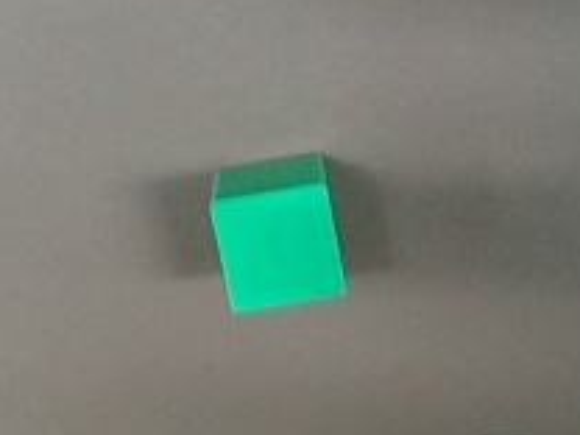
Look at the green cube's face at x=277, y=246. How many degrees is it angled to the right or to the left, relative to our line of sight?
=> 3 deg to the left
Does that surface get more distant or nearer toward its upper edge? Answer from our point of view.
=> nearer
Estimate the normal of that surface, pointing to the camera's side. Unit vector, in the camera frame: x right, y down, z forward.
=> (-0.03, 0.27, -0.96)
